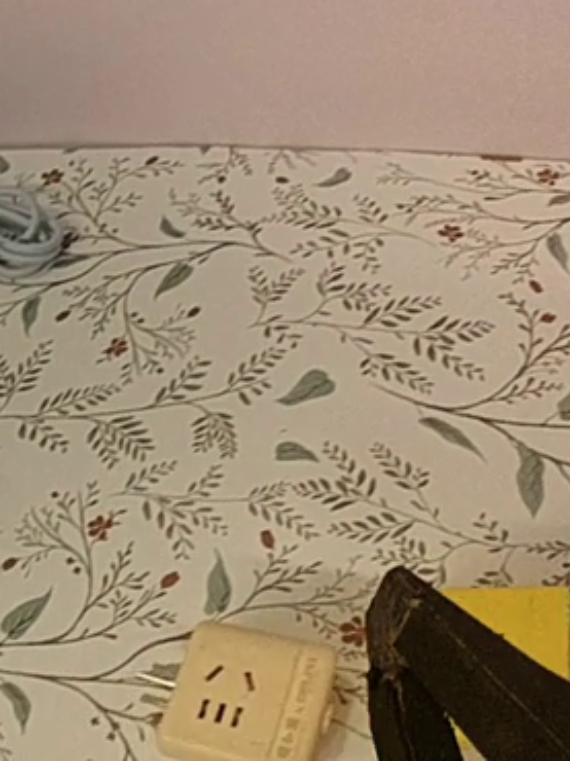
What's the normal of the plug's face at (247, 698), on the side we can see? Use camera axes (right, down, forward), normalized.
[-0.08, -0.54, -0.84]

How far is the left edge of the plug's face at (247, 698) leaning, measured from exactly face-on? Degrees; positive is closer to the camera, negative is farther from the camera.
-5

